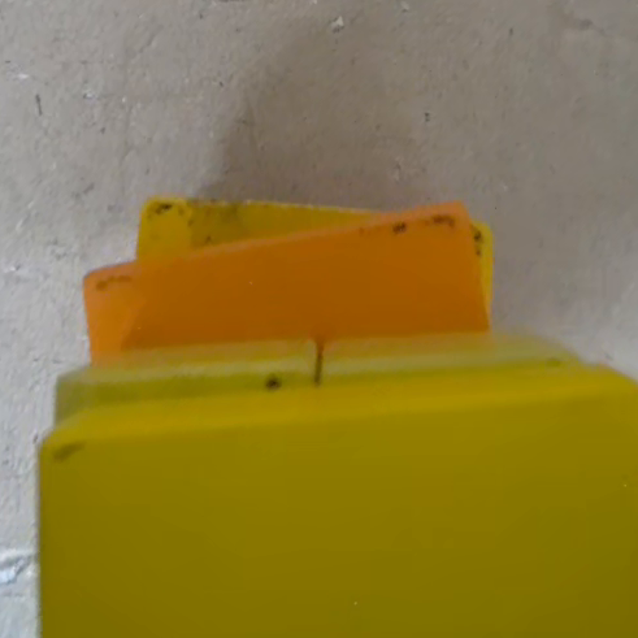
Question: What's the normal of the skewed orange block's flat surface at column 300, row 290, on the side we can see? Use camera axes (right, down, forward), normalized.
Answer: (-0.03, 0.11, -0.99)

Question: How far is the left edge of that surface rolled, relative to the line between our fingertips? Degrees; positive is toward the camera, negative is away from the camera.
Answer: -2

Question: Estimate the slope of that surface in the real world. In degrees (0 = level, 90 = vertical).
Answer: 1°.

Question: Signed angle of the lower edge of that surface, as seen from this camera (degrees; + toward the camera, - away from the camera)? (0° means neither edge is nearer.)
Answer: -5

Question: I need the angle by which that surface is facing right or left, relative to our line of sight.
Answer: 3° left.

